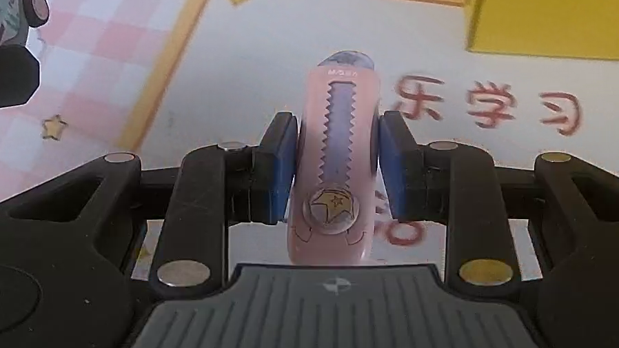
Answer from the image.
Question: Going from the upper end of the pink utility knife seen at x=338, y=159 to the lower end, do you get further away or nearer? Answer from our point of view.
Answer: Nearer.

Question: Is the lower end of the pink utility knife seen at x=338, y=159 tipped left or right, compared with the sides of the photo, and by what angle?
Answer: 4° left.

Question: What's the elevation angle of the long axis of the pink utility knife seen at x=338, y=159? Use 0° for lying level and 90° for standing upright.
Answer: 7°.

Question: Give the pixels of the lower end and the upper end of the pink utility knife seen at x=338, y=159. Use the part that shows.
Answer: x=330, y=268 and x=345, y=50

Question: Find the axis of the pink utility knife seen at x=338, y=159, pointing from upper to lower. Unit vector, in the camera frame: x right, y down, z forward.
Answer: x=-0.08, y=0.95, z=-0.29

